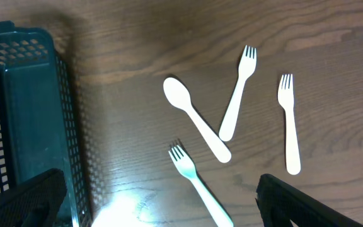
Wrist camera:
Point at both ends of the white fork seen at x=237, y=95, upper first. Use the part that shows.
x=253, y=46 and x=223, y=140
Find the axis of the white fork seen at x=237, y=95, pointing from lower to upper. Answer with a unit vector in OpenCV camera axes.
[0.31, -0.95, 0.07]
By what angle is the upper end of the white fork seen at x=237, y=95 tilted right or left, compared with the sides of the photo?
right by 18 deg
